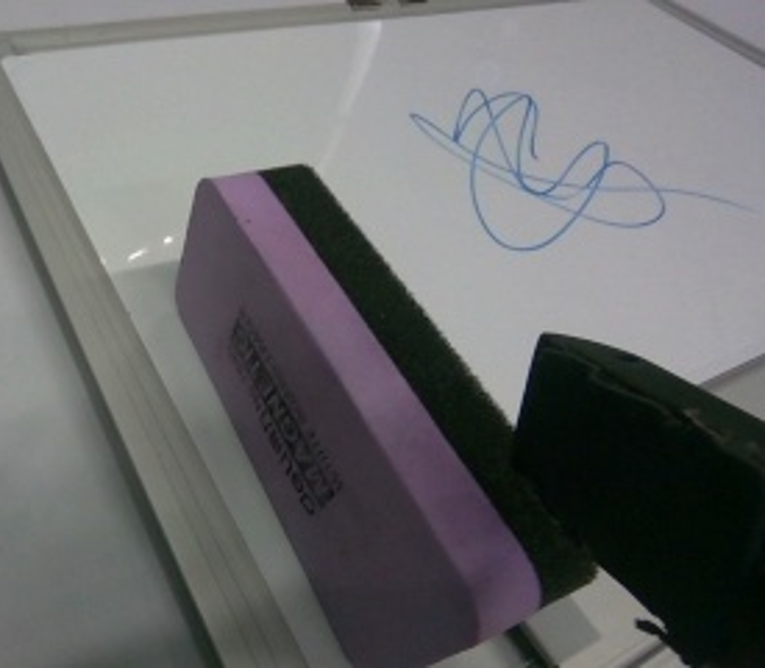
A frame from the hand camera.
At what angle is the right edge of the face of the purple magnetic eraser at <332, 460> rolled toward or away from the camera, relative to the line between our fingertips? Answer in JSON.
{"direction": "toward", "degrees": 66}
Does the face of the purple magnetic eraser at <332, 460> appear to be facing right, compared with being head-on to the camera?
No.
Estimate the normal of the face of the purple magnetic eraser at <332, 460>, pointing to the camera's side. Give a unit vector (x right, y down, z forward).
x=-0.75, y=0.20, z=-0.63
